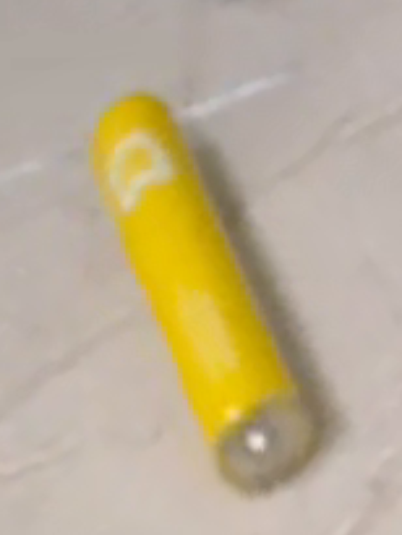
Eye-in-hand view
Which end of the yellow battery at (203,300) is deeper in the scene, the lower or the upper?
Upper.
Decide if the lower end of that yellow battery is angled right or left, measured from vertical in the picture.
Right.
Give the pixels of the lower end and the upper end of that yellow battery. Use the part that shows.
(283,478) and (115,105)
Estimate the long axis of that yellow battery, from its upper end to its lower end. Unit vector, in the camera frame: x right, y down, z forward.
(0.34, 0.62, -0.71)
